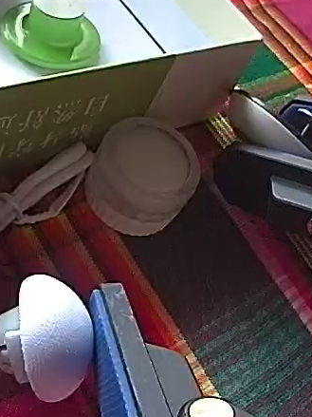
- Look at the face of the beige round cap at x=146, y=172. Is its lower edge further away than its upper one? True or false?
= False.
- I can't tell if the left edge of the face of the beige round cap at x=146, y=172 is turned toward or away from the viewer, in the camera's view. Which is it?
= Toward.
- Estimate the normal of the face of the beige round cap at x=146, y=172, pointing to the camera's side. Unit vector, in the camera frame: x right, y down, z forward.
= x=0.34, y=-0.38, z=-0.86
